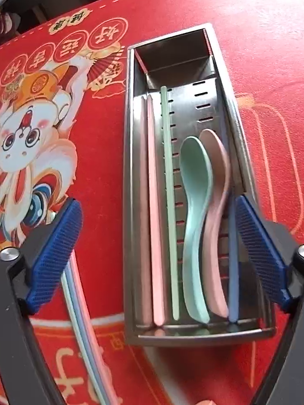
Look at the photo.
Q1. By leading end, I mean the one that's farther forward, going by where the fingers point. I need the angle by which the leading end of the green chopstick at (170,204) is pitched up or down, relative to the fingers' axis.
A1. 43° up

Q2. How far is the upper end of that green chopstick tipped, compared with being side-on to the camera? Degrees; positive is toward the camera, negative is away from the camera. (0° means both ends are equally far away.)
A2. -22

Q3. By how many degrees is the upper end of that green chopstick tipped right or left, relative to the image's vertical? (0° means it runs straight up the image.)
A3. 3° left

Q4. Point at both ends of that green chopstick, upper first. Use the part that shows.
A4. (163,86) and (175,320)

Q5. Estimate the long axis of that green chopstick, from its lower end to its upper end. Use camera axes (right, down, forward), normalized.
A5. (-0.02, -0.95, 0.31)

